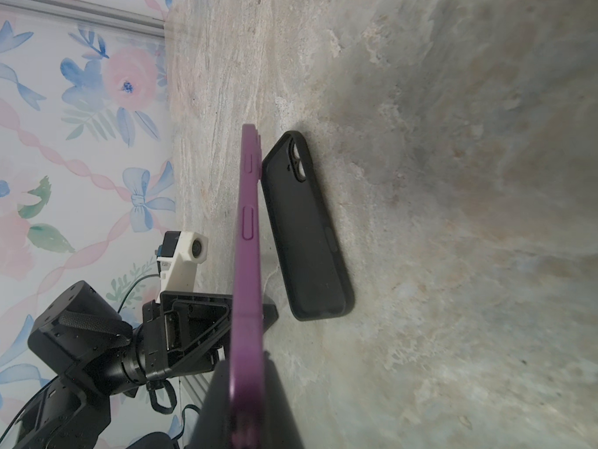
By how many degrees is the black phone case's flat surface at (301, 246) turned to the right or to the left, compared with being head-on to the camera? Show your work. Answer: Normal (right, down, forward): [-0.80, 0.06, -0.60]
Result: 53 deg left
